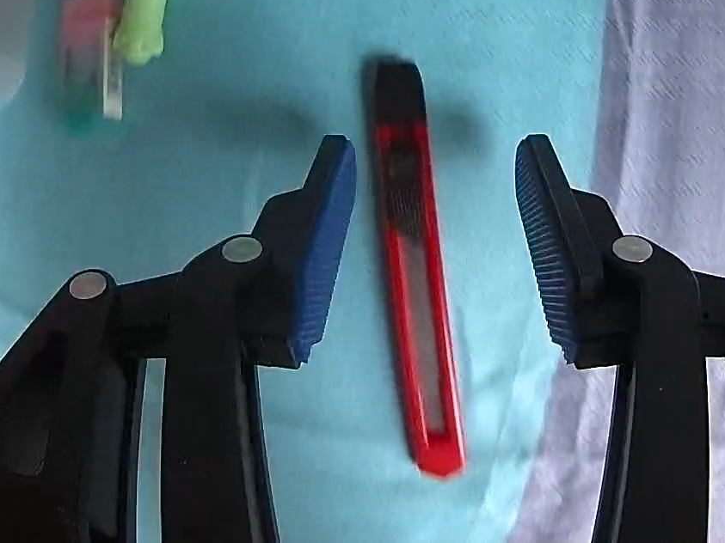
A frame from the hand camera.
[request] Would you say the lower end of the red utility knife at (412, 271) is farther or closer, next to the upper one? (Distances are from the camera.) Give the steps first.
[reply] Ends: lower (439, 479); upper (390, 57)
Axis, upper to lower (right, down, forward): (0.10, 0.98, 0.19)
Result: farther
